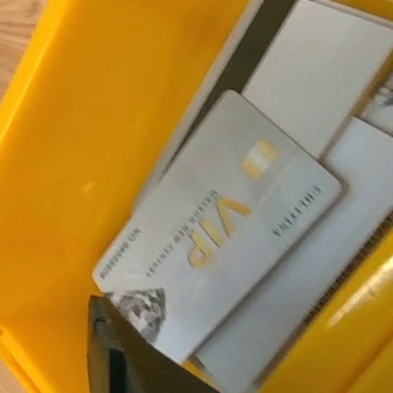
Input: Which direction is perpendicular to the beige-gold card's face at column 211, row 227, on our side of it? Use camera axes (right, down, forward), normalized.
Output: [-0.57, -0.14, -0.81]
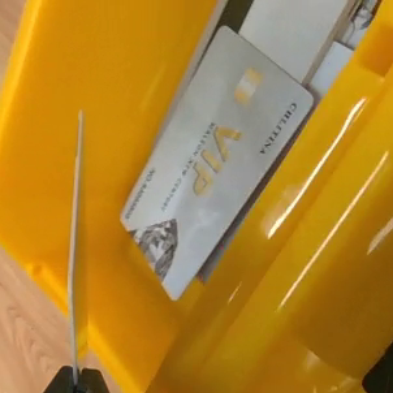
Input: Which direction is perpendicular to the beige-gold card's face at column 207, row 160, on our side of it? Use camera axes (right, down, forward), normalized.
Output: [-0.69, -0.09, -0.72]
